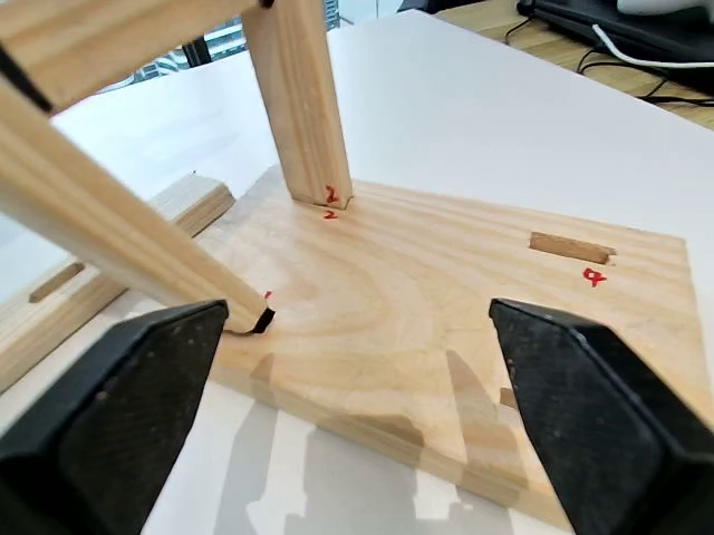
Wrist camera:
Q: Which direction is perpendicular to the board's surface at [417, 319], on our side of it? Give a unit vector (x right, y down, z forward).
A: (-0.11, -0.71, -0.70)
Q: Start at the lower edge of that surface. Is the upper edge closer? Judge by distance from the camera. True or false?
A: false
